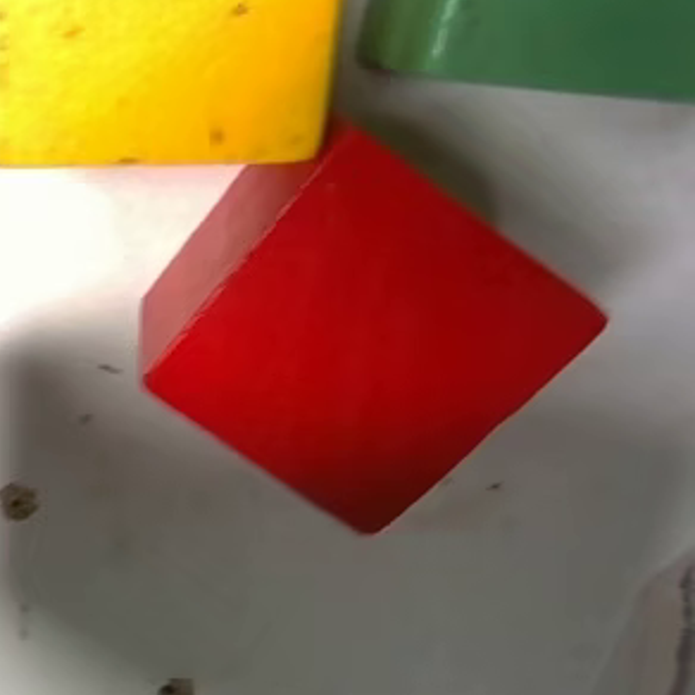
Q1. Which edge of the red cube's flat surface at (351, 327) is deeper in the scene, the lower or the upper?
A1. the lower edge

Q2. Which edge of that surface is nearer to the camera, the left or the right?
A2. the left edge

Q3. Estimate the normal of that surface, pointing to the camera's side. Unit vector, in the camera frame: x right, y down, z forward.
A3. [0.21, 0.31, -0.93]

